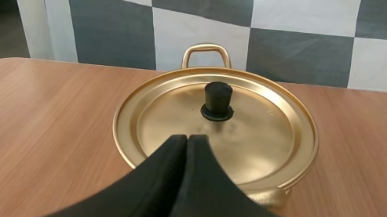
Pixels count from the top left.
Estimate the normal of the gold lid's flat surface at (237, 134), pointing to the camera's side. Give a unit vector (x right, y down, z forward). (0.09, -0.80, -0.59)
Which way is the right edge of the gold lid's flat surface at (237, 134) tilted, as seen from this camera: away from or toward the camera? away
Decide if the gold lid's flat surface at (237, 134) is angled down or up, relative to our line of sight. up
